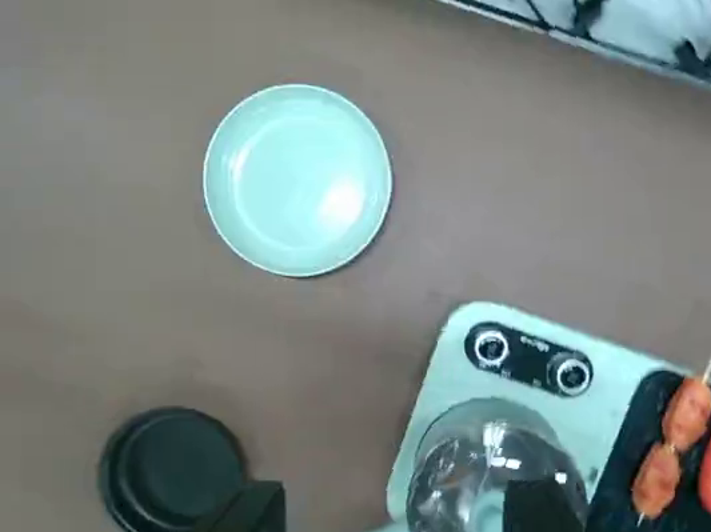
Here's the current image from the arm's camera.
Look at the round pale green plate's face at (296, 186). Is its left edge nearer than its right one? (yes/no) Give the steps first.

Normal (right, down, forward): [-0.16, -0.03, -0.99]
Result: No.

